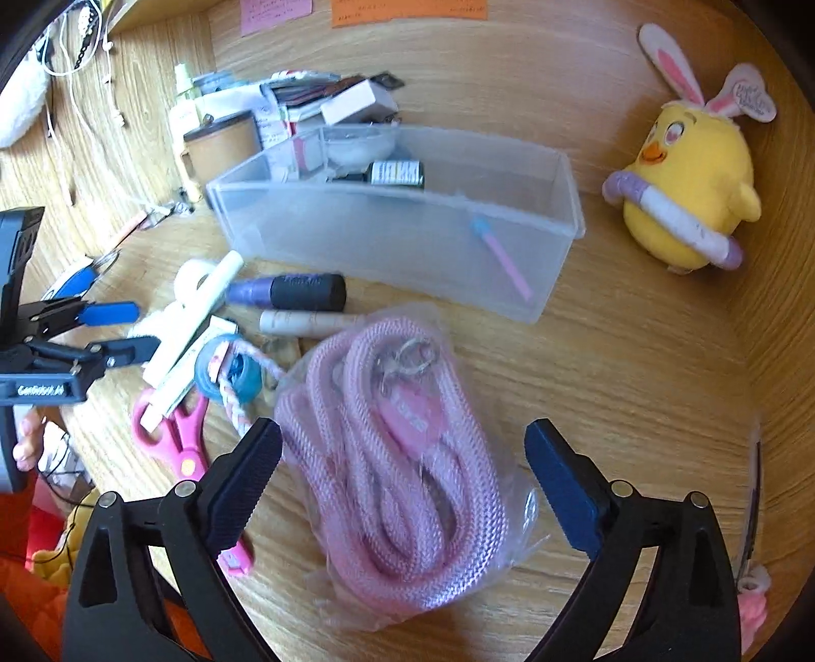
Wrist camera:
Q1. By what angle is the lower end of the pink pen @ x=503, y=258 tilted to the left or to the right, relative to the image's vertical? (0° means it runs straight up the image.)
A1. 35° to the right

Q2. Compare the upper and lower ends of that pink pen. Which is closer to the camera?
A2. the upper end

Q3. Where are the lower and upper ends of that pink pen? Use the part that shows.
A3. x=531, y=299 and x=475, y=219

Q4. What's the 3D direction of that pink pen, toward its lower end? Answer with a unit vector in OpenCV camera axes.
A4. [0.65, 0.63, 0.43]

